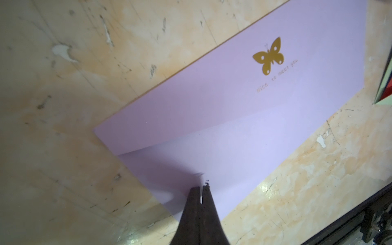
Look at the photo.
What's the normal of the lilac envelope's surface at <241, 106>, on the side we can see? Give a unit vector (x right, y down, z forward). [0.35, 0.26, -0.90]
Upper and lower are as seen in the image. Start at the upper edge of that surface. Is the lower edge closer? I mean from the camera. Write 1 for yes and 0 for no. 0
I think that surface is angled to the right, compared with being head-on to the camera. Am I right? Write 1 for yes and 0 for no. 1
